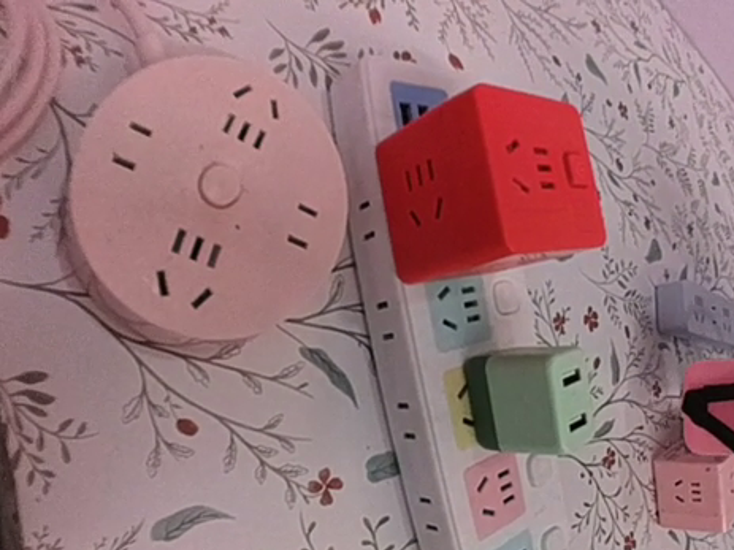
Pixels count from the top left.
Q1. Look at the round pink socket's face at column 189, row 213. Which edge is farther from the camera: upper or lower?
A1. Upper

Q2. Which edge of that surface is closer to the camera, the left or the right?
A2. Left

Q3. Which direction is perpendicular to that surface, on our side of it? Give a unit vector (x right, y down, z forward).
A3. (0.55, -0.17, -0.82)

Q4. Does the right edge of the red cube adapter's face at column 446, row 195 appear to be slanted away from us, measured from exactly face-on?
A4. No

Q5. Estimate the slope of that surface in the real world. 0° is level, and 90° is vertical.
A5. 89 degrees

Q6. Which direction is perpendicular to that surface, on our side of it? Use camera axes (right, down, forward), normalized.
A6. (-0.82, 0.12, -0.55)

